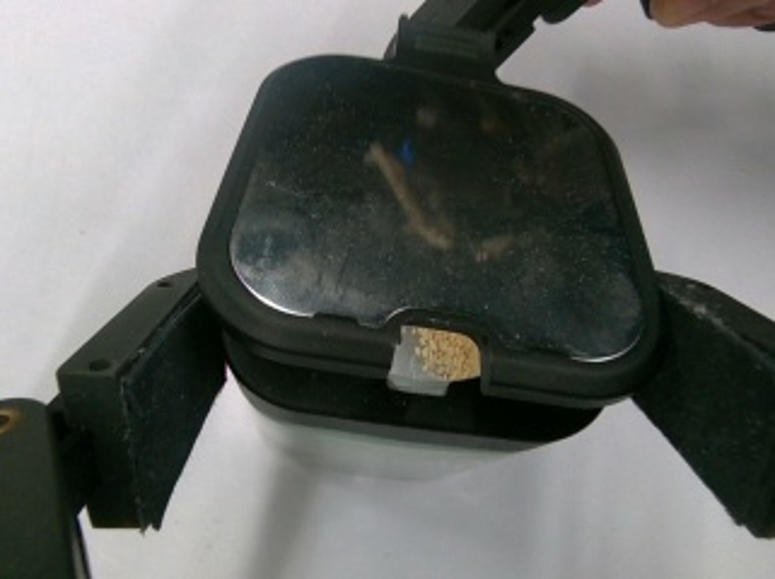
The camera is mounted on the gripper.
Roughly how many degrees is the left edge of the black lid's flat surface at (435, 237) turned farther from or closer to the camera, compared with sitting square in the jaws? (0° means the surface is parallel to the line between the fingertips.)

closer by 7°

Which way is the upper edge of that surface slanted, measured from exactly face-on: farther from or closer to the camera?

farther

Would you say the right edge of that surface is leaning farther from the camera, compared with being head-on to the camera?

yes

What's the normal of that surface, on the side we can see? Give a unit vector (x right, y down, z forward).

[0.15, -0.47, -0.87]

